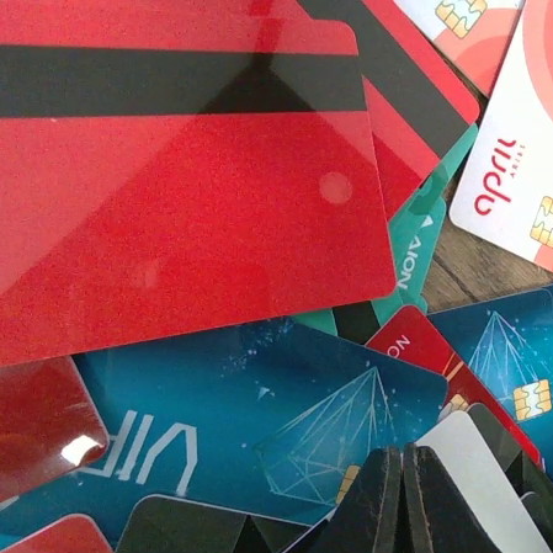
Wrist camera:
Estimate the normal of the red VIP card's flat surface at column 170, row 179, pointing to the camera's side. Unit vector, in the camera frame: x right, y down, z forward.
x=0.14, y=-0.06, z=-0.99
